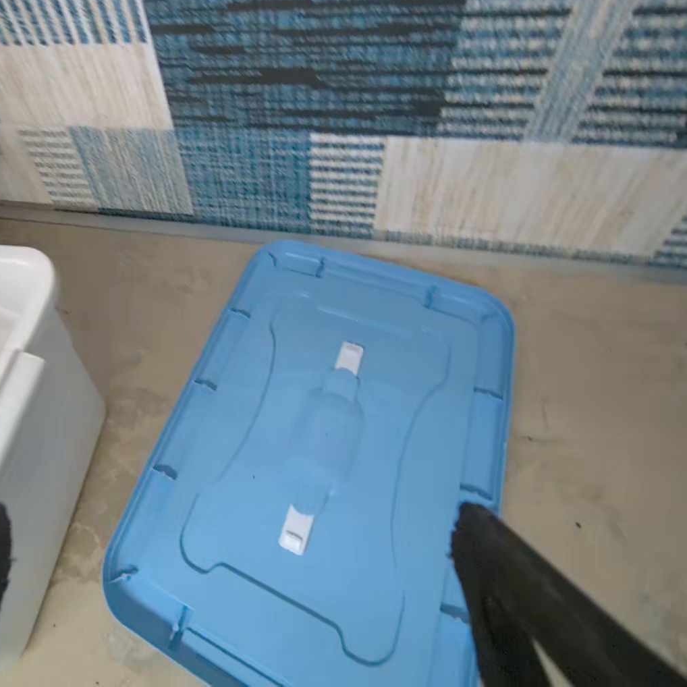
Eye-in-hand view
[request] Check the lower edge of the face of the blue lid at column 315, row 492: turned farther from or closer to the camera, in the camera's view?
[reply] Closer to the camera.
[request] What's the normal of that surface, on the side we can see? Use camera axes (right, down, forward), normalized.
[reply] (0.06, -0.49, -0.87)
